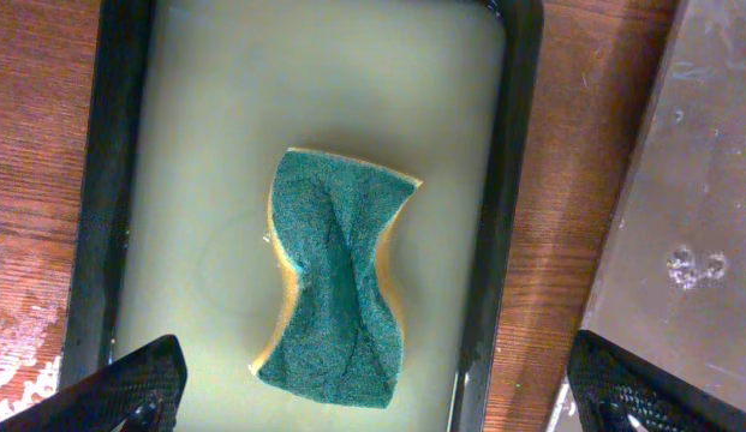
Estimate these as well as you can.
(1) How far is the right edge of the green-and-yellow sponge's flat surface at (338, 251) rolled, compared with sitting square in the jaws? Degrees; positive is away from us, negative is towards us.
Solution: 4
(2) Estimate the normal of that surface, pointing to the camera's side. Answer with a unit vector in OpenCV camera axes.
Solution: x=0.06, y=0.02, z=-1.00
